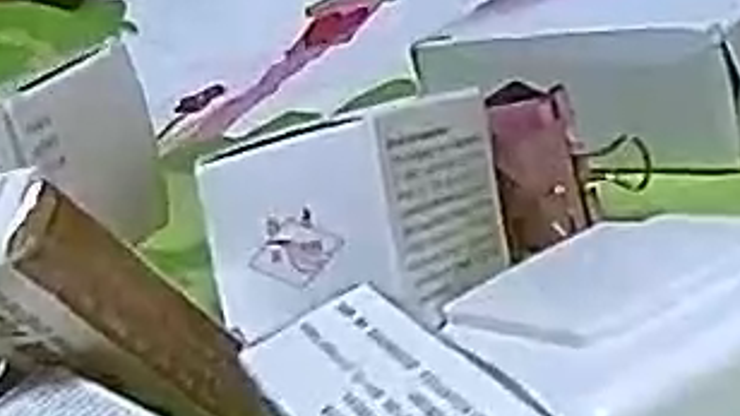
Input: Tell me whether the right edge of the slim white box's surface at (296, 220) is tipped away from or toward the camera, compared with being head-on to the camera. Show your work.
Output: Normal (right, down, forward): x=-0.44, y=-0.11, z=-0.89
Result: toward the camera
